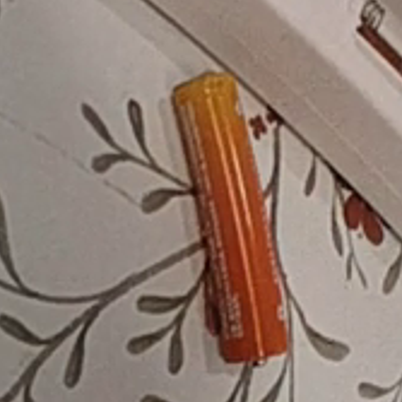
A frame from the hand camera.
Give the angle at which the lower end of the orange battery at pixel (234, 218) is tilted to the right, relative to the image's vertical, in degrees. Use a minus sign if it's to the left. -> 12
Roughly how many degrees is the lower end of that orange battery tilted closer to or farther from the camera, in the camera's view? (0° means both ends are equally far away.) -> closer by 7°
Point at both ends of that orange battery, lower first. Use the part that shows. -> (259, 362) and (198, 77)
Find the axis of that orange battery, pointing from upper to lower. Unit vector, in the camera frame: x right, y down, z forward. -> [0.23, 0.96, -0.14]
